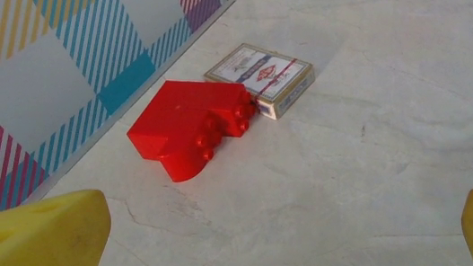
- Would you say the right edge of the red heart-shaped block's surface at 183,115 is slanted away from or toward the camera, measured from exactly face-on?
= Toward.
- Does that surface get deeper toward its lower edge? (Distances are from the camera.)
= No.
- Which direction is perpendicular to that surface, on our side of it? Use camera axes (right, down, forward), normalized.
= x=-0.24, y=-0.64, z=-0.73
